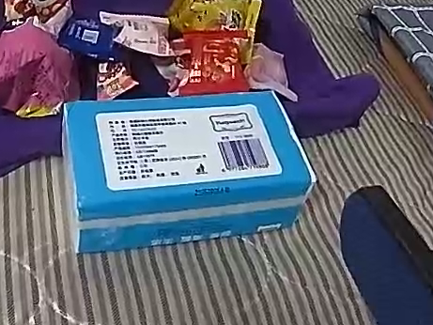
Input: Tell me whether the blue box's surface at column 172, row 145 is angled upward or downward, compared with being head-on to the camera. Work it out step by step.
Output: Normal (right, down, forward): x=0.19, y=-0.62, z=-0.76
Result: Up
